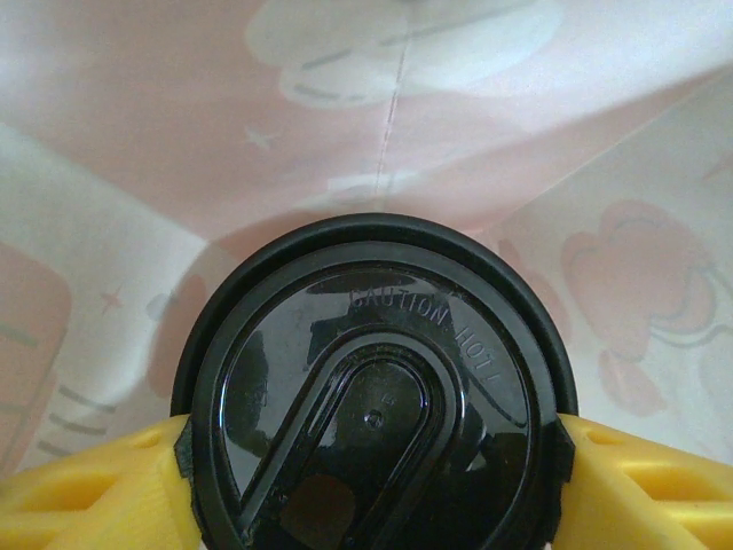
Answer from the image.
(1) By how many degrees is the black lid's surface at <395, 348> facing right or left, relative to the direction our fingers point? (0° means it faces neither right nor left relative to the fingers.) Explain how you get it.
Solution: Normal (right, down, forward): [0.00, -0.23, -0.97]
Fingers: [0.01, -0.43, 0.90]
Result: 2° right.
